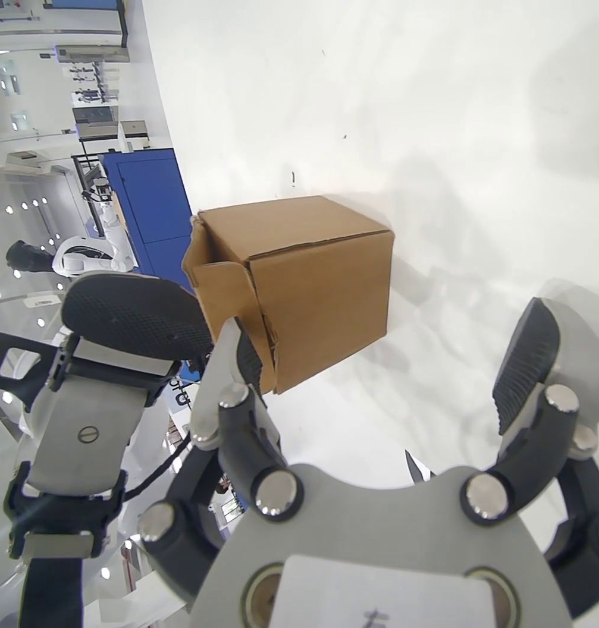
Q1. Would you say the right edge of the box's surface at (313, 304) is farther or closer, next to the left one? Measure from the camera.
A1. farther

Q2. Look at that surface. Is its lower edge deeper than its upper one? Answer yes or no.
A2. yes

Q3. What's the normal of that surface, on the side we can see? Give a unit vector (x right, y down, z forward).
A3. (0.46, 0.45, -0.77)

